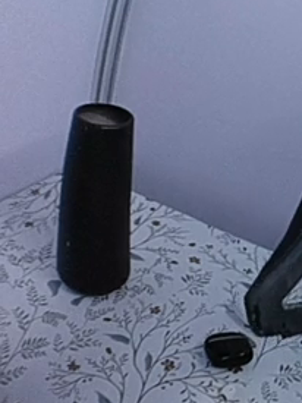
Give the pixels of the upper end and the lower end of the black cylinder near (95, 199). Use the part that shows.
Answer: (106, 104) and (93, 294)
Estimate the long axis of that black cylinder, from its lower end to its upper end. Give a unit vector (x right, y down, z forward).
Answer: x=0.12, y=-0.89, z=-0.44
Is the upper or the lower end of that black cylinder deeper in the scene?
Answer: lower
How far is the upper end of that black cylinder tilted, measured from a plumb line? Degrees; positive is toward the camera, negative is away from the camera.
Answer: -2
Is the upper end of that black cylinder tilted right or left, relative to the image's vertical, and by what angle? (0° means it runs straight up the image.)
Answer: 4 degrees right
